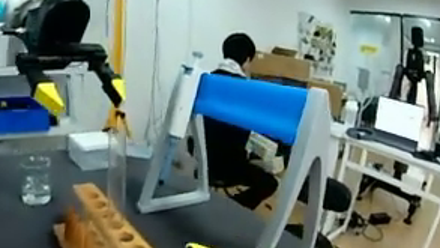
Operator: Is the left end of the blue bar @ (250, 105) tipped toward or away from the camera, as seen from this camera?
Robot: Away.
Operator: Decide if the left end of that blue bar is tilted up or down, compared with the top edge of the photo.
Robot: Up.
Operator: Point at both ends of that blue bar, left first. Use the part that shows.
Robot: (195, 94) and (303, 117)
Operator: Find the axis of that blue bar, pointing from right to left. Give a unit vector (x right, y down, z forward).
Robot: [-0.67, -0.19, 0.72]
